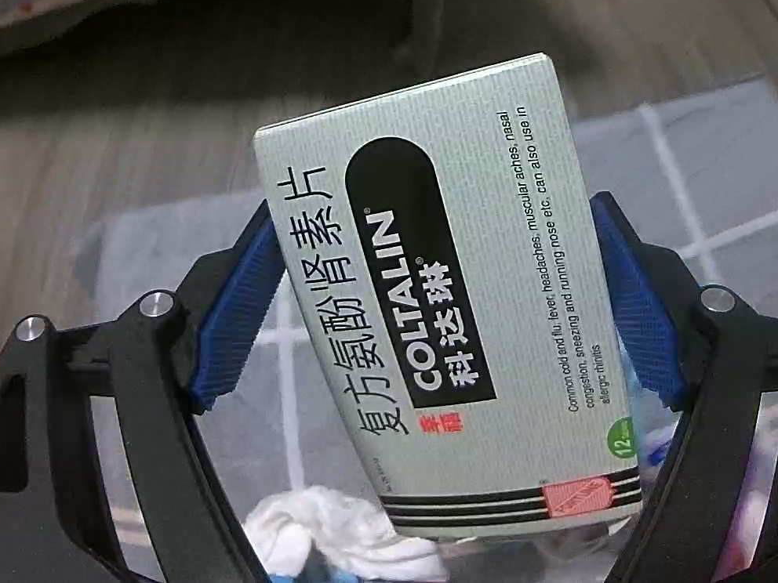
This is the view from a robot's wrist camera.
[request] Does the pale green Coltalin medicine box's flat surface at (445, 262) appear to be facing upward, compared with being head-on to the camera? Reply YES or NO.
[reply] NO
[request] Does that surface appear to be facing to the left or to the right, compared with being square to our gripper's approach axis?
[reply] Left.
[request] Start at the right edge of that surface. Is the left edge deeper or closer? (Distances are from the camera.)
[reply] Deeper.
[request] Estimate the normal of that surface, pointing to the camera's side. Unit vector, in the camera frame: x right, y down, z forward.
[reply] [-0.25, 0.28, -0.93]
